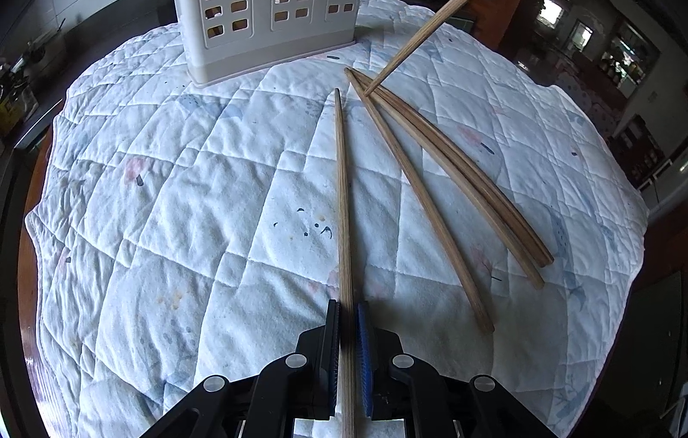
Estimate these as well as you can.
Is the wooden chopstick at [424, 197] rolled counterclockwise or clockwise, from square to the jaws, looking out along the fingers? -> CCW
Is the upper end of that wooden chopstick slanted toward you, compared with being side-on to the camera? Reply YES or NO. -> NO
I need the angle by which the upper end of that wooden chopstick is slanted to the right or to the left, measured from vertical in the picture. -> 29° left
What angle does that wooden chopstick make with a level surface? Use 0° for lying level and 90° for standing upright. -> 1°
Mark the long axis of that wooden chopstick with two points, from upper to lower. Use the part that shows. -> [342, 70] and [488, 333]
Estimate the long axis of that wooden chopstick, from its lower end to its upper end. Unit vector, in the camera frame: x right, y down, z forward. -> x=-0.34, y=-0.84, z=0.43
